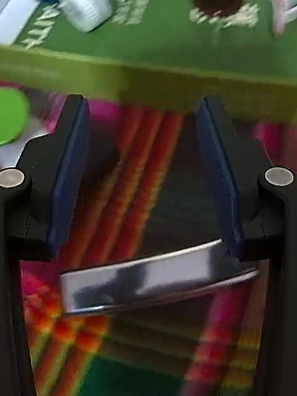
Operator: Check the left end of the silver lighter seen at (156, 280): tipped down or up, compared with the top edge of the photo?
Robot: Down
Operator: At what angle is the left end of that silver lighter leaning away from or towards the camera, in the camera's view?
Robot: 5° away
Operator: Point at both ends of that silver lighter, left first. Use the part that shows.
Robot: (59, 298) and (250, 252)
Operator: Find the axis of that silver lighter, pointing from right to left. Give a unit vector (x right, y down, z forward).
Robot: x=-0.96, y=0.27, z=0.05
